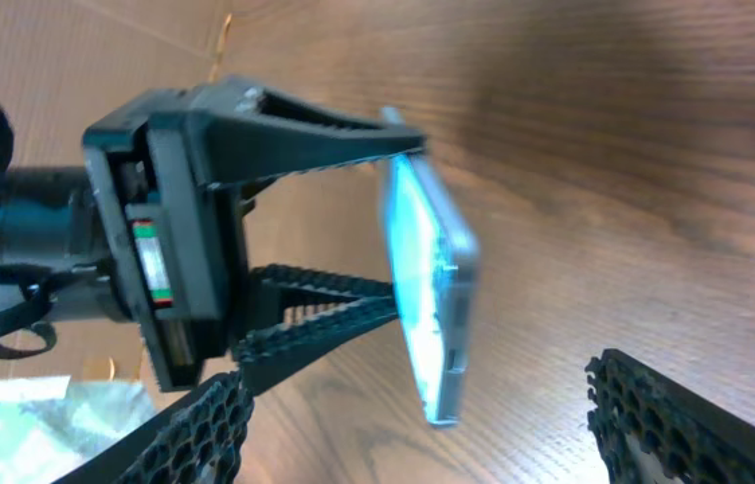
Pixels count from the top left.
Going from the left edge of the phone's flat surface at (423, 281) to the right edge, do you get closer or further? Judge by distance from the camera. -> closer
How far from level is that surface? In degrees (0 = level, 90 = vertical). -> 38°
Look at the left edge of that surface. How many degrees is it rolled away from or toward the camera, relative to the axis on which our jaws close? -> 80° away from the camera
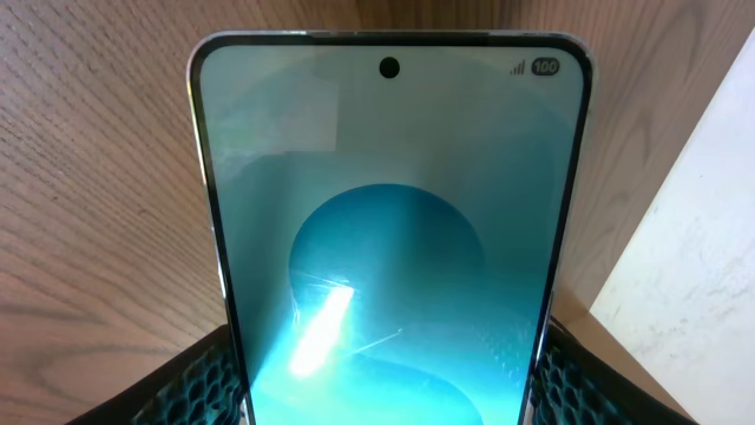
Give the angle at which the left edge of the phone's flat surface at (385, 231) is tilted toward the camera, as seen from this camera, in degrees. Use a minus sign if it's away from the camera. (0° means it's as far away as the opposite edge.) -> -1
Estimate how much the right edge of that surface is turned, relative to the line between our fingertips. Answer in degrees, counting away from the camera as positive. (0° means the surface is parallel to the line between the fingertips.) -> -1
